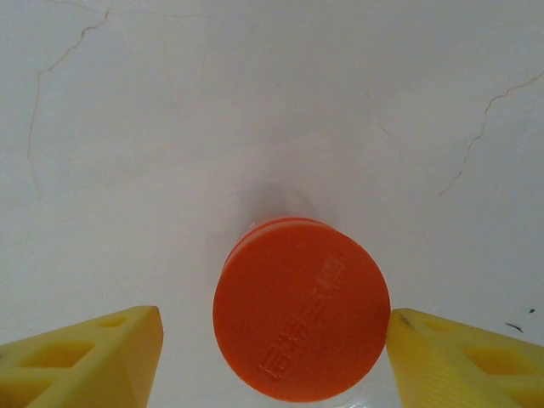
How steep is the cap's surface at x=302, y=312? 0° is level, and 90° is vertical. 1 degree
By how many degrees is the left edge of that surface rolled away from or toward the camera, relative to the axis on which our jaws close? 2 degrees toward the camera
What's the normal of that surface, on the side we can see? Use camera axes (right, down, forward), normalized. x=0.03, y=0.02, z=-1.00
